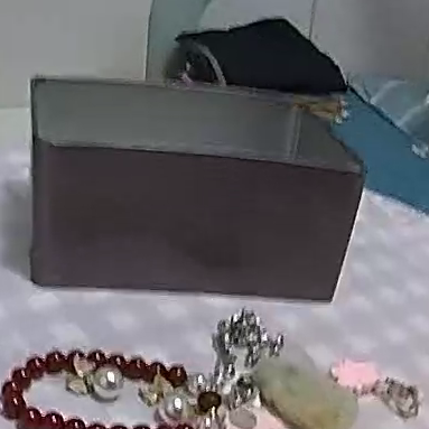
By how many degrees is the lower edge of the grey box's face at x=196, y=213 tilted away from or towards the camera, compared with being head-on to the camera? 28° away
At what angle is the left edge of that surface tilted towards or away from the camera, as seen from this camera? 13° towards
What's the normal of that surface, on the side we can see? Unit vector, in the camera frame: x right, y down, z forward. x=0.22, y=0.46, z=-0.86
